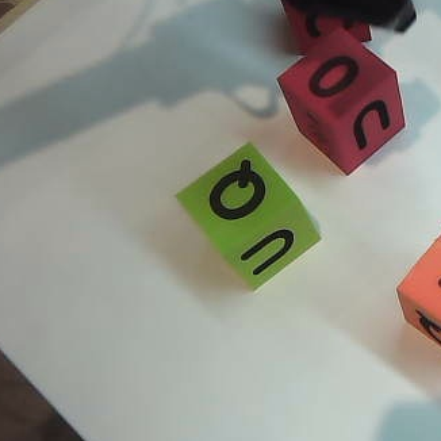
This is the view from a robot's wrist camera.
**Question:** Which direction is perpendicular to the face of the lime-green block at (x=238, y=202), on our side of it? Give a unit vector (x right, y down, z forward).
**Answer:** (-0.36, -0.47, -0.81)

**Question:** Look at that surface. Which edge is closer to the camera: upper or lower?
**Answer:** The lower edge

